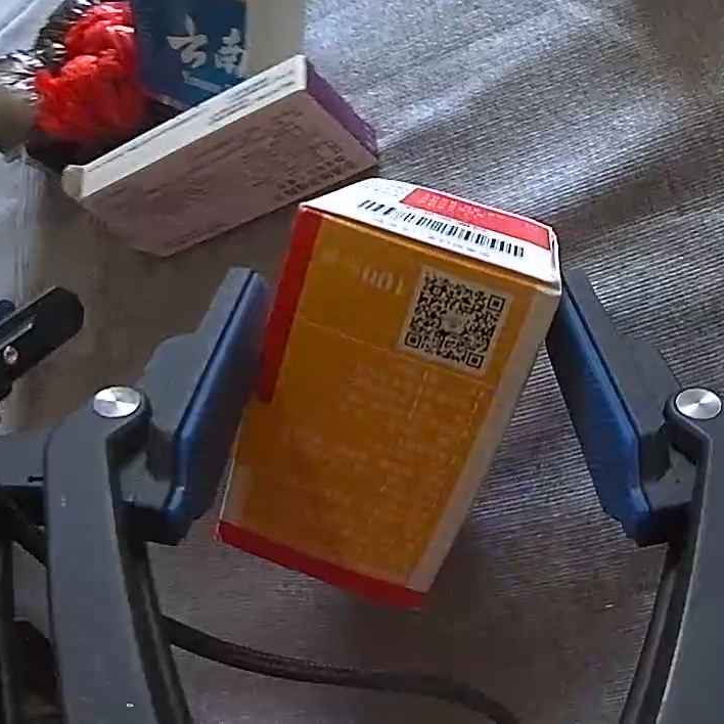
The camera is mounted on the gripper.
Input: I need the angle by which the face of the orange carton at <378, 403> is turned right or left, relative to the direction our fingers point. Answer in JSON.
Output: {"direction": "left", "degrees": 10}
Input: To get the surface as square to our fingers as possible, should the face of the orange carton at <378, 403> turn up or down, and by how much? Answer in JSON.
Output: {"turn": "down", "degrees": 19}
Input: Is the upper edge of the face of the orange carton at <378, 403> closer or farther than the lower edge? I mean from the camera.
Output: Closer.
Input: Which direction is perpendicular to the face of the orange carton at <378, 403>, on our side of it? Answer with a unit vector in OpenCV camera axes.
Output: [-0.22, 0.30, -0.93]
